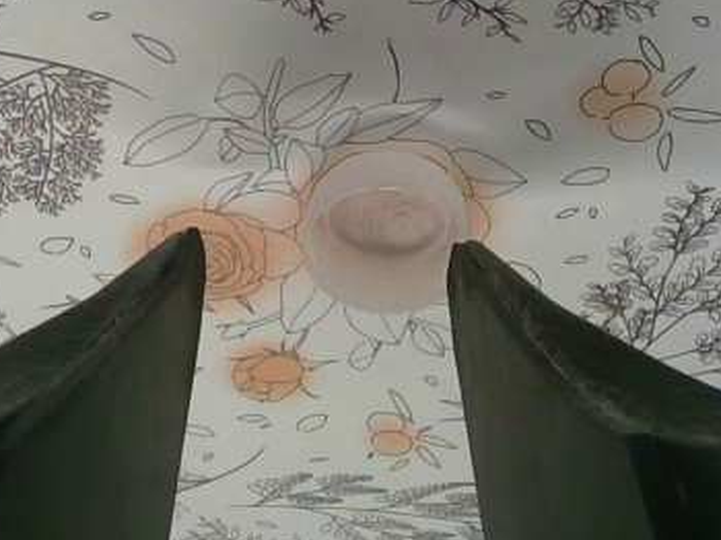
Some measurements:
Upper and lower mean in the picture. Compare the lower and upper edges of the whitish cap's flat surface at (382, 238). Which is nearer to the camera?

the upper edge

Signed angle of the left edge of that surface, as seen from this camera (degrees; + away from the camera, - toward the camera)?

4

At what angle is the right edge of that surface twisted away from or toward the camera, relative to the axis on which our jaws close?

5° toward the camera

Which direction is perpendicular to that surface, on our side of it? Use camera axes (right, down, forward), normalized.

(-0.07, 0.68, -0.73)

